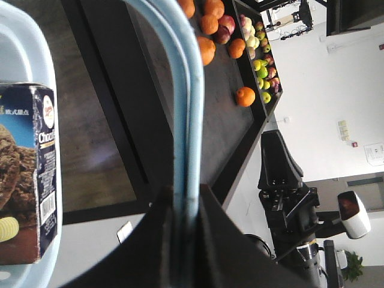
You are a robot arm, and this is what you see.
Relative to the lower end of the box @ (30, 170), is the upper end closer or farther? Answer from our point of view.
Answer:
closer
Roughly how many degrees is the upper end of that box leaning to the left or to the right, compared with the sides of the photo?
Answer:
left by 1 deg
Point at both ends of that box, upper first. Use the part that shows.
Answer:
(29, 83) and (31, 263)
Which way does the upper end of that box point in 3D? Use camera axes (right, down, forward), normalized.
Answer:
x=0.03, y=-0.99, z=-0.12
